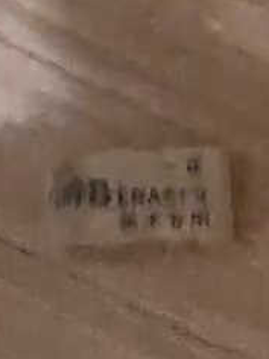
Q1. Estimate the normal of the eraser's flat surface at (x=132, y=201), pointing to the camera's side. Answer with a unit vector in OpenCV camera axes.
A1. x=-0.16, y=-0.16, z=-0.97

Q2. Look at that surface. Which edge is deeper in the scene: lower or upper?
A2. the upper edge

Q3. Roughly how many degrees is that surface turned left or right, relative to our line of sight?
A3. left by 9°

